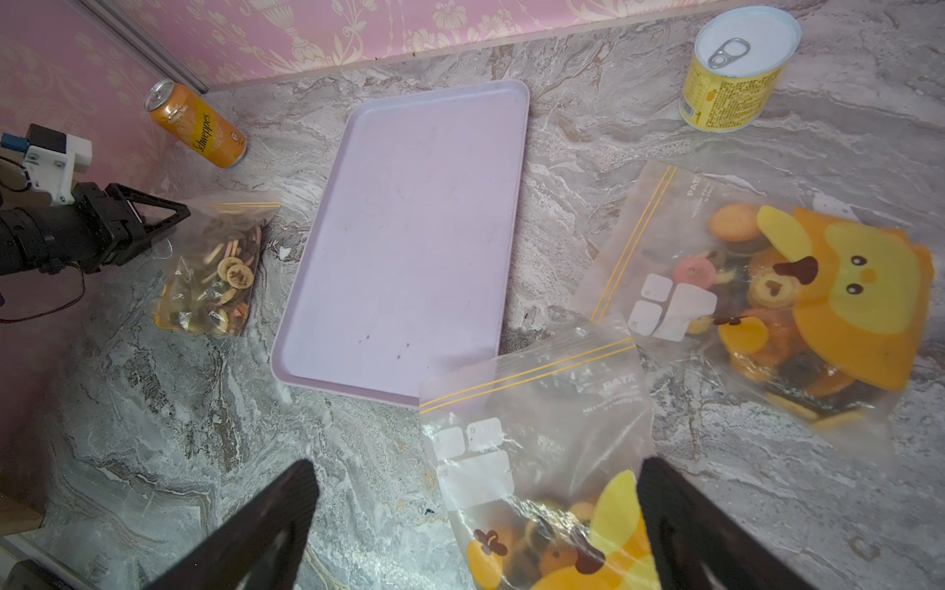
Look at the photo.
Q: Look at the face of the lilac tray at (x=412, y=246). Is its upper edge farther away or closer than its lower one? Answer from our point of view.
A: Farther away.
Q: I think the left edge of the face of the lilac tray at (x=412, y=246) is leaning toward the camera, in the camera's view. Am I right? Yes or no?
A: No.
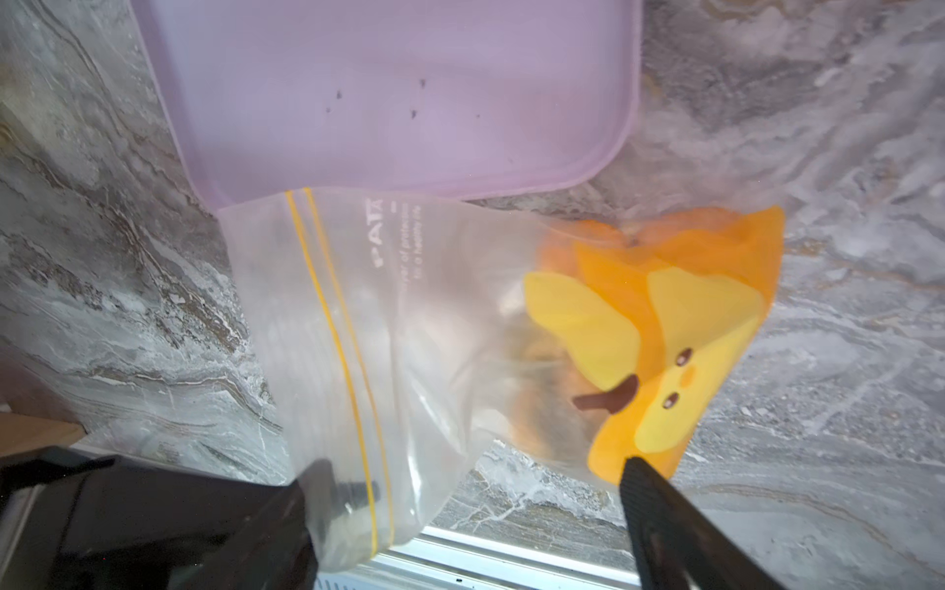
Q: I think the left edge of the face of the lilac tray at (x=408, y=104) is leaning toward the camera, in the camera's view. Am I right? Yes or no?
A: No.
